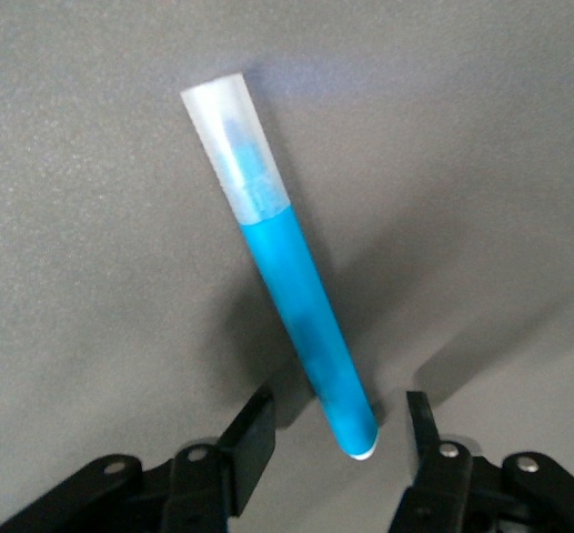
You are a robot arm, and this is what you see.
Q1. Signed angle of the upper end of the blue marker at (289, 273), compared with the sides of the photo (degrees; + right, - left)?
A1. -23

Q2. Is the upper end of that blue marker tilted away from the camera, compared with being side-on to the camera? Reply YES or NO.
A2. NO

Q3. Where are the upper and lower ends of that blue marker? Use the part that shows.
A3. (207, 82) and (367, 457)

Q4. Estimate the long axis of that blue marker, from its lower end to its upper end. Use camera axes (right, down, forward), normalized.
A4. [-0.36, -0.85, -0.38]

